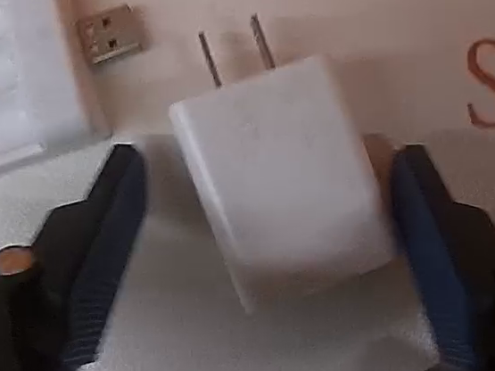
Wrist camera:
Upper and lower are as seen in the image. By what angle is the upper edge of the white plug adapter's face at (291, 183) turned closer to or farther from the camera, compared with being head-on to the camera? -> closer by 1 degree
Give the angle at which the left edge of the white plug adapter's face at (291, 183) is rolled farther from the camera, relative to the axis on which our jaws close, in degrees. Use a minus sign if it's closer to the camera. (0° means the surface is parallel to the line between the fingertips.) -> -2
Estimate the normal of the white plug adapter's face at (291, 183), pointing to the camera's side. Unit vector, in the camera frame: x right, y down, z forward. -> [0.01, 0.02, -1.00]
